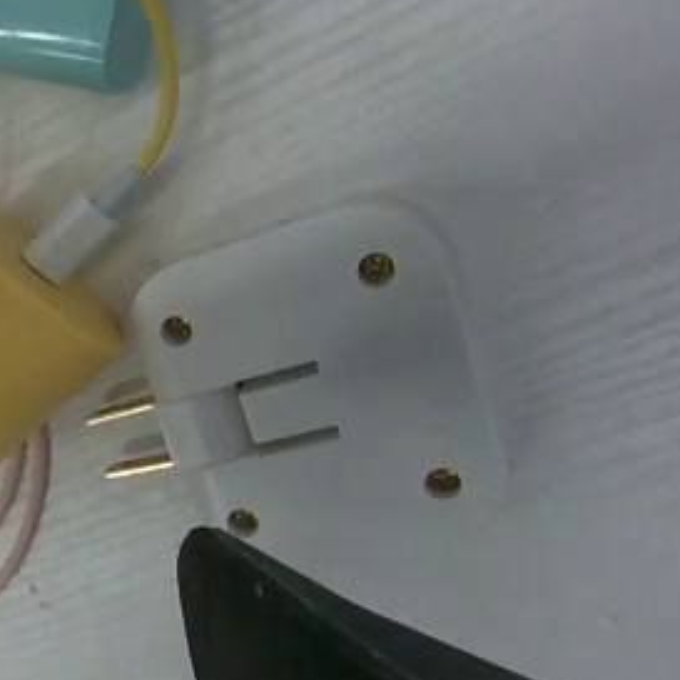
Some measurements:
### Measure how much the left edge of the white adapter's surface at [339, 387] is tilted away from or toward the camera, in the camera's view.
Away from the camera by 4°

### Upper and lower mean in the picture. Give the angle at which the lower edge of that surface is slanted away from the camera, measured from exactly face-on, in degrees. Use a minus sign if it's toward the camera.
15

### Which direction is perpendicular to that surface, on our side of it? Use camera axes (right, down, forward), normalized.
[-0.06, 0.22, -0.97]

